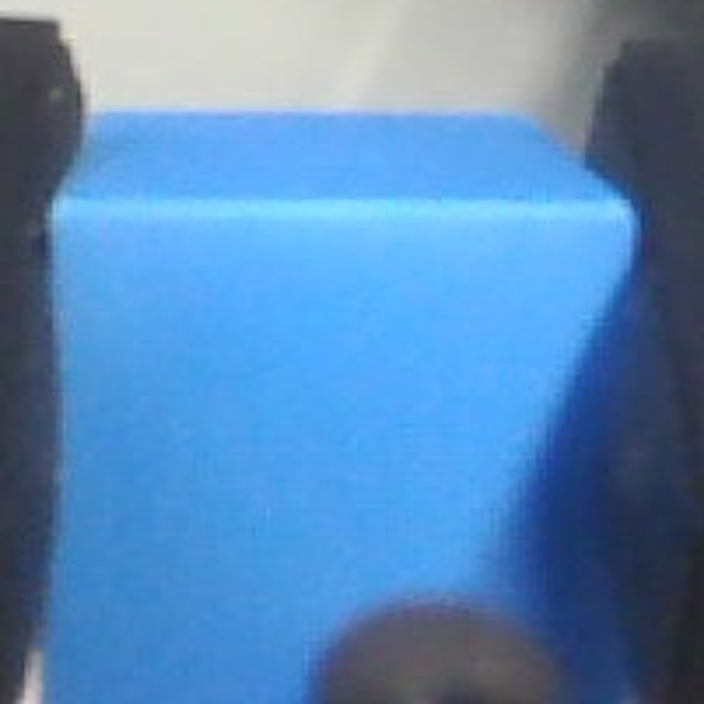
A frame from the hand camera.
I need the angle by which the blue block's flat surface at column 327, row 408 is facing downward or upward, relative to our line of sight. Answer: downward by 31°
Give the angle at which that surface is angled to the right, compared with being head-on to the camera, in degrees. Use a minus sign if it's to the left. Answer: 3
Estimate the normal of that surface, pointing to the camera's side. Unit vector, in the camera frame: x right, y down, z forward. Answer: (0.06, 0.49, -0.87)
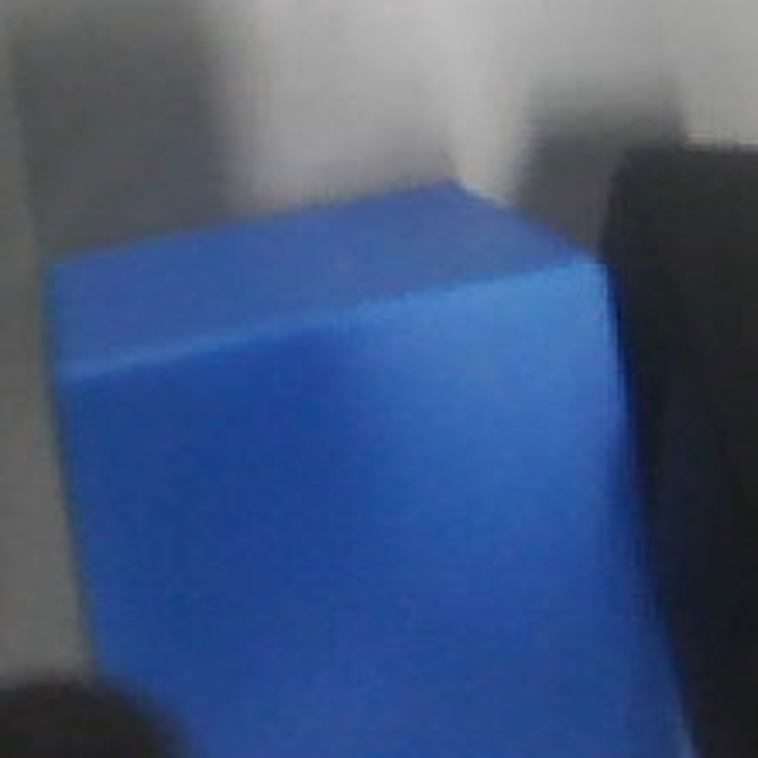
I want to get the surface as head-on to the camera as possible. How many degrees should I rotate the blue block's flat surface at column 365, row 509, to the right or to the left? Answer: turn it to the left by 12°
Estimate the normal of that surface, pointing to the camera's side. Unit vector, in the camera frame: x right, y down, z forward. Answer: (0.21, 0.22, -0.95)
